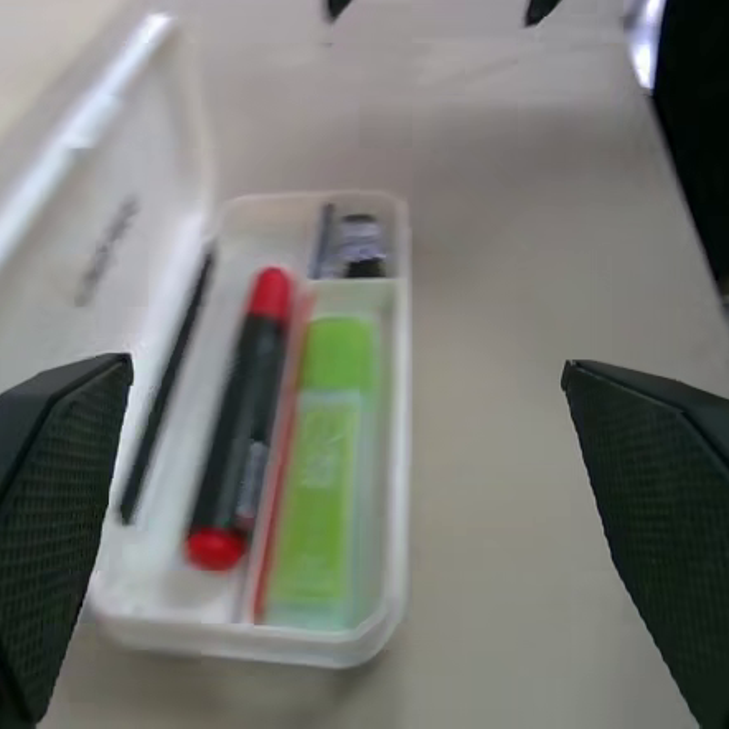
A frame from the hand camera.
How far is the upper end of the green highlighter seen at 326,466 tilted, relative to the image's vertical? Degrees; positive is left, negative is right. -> -7
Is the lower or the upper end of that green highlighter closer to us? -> the lower end
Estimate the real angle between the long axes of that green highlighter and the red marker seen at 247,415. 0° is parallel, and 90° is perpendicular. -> 4°
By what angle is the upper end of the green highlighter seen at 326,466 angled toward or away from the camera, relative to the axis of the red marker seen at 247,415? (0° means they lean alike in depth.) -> 4° toward the camera
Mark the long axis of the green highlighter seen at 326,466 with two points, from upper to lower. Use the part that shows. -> 344,316 and 307,628
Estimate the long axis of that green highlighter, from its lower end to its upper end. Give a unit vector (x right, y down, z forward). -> [0.07, -0.79, 0.61]
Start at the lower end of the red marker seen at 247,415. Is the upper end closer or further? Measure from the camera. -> further
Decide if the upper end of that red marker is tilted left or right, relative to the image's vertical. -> right
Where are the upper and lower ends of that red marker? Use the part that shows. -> 278,268 and 214,571
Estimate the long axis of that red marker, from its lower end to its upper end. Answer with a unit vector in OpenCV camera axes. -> [0.05, -0.75, 0.66]
